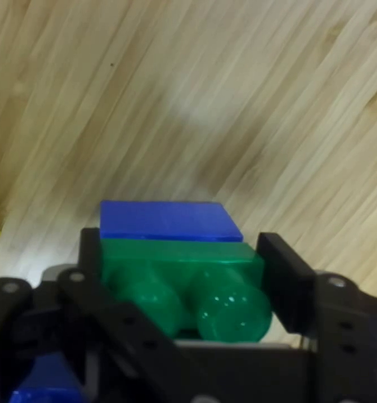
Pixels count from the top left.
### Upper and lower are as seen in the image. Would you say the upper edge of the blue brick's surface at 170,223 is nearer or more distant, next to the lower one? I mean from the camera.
More distant.

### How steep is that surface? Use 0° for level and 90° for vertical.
86 degrees.

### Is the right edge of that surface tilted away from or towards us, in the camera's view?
Away.

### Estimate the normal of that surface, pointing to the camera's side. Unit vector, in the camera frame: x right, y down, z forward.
x=0.11, y=-0.95, z=-0.29

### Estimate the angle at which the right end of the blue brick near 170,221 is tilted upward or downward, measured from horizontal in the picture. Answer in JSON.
{"direction": "down", "degrees": 1}

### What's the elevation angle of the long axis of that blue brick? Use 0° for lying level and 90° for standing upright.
4 degrees.

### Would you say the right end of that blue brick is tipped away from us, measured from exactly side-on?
Yes.

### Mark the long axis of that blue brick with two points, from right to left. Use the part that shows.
243,222 and 100,219

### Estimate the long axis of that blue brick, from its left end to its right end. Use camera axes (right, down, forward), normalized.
x=0.95, y=0.02, z=0.30

